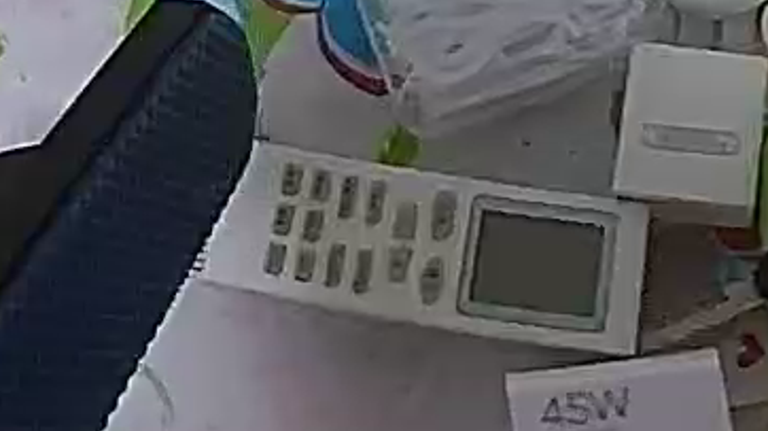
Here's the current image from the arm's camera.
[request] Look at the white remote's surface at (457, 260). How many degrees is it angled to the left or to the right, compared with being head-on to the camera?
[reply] 8° left
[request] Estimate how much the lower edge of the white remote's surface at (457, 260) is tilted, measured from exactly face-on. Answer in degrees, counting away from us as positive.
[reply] -11
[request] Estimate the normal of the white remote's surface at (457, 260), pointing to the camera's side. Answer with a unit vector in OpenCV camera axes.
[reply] [-0.18, -0.23, -0.96]
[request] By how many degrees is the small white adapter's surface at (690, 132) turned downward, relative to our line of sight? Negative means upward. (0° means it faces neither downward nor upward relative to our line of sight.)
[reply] -18
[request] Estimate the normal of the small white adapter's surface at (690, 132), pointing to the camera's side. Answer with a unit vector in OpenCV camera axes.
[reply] [-0.20, -0.24, -0.95]
